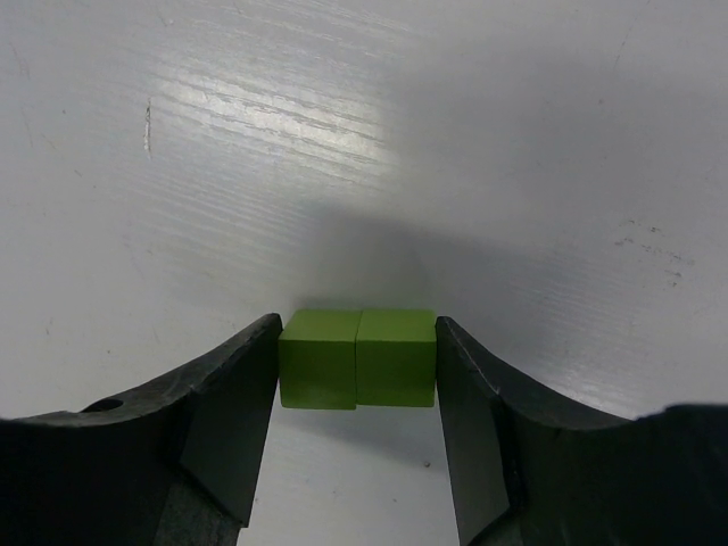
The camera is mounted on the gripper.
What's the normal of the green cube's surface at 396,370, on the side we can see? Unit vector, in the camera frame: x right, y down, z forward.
[-0.08, 0.25, -0.96]
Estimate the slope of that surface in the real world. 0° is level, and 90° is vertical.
2 deg
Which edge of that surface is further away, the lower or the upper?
Lower
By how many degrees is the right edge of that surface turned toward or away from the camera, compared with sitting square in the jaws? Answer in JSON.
{"direction": "toward", "degrees": 3}
